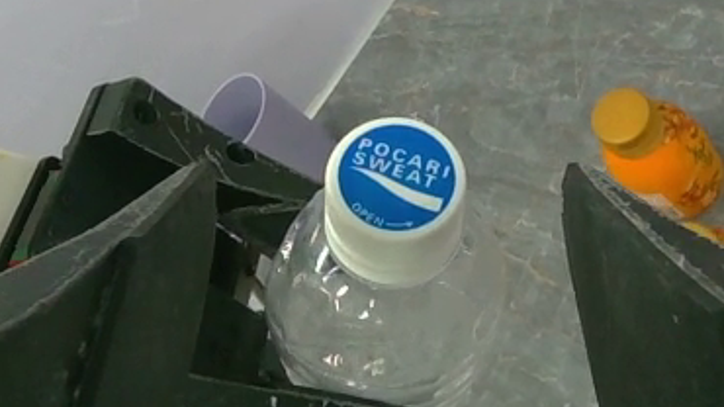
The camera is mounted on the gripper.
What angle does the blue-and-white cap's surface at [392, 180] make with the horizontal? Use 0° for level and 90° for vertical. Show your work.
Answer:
Normal (right, down, forward): x=-0.03, y=-0.37, z=-0.93
Up: x=-0.62, y=-0.33, z=-0.71
Result: 37 deg.
